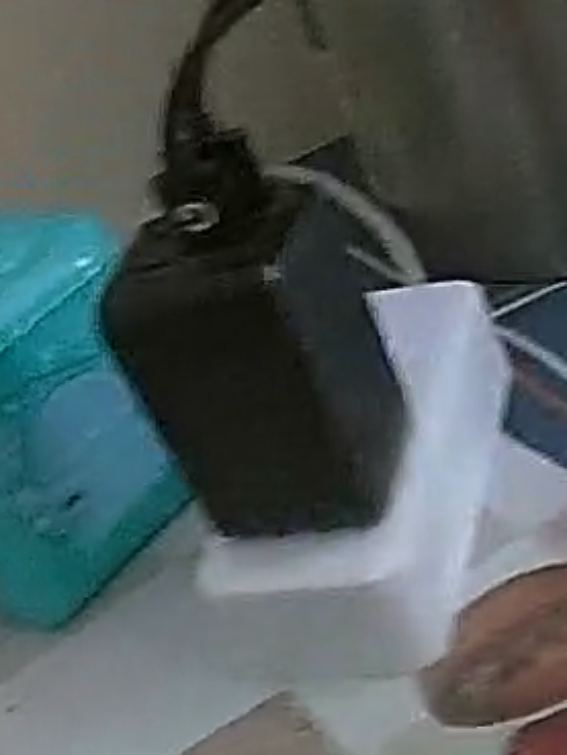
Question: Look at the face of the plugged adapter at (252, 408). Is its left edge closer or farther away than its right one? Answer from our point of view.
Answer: Farther away.

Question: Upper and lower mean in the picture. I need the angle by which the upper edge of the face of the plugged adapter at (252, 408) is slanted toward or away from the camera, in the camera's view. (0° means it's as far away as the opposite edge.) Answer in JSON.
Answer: {"direction": "toward", "degrees": 39}

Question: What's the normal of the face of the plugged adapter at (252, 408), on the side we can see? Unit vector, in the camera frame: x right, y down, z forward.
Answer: [-0.18, 0.60, -0.78]

